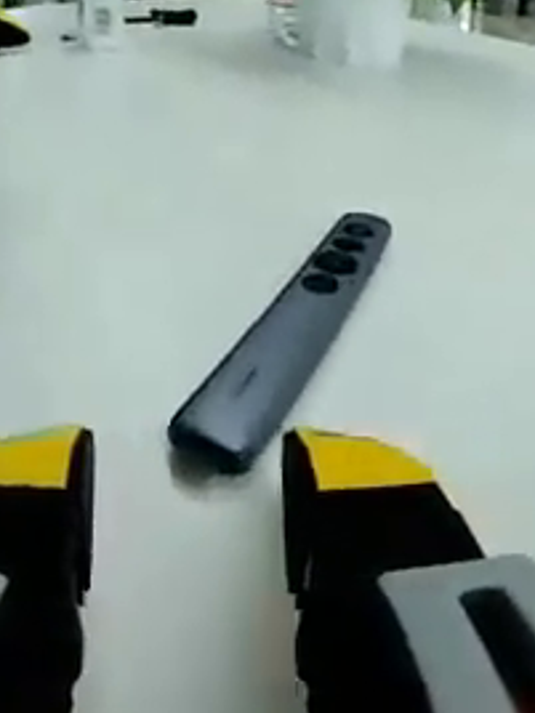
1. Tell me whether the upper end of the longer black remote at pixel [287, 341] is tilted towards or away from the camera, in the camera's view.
Away
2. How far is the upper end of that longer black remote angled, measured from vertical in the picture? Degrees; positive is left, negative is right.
-37
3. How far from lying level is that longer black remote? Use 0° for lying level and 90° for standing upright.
0 degrees
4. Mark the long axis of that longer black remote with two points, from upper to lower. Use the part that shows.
[376, 214] and [190, 462]
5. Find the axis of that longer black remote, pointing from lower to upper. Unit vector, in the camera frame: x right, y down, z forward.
x=0.43, y=-0.56, z=0.71
